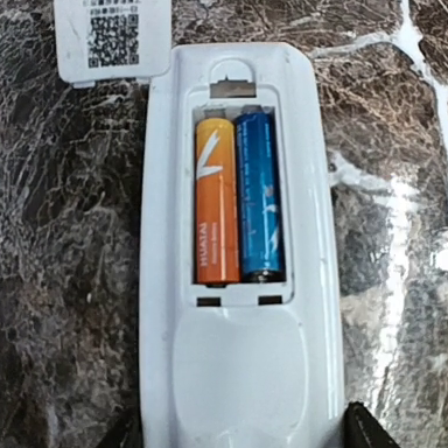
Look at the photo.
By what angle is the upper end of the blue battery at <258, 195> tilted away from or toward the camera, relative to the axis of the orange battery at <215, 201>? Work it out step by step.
Ends: upper <252, 108>; lower <264, 281>
Axis, lower to upper (right, down, forward): x=-0.04, y=-0.95, z=0.30
Other ends: upper <211, 118>; lower <220, 283>
Other axis, lower to upper: x=-0.06, y=-0.96, z=0.29
Result: away by 1°
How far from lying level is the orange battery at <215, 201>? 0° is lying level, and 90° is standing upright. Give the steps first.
Ends: upper <211, 118>; lower <220, 283>
Axis, lower to upper (right, down, forward): x=-0.06, y=-0.96, z=0.29
Up: x=-0.01, y=-0.27, z=-0.96
Result: 1°
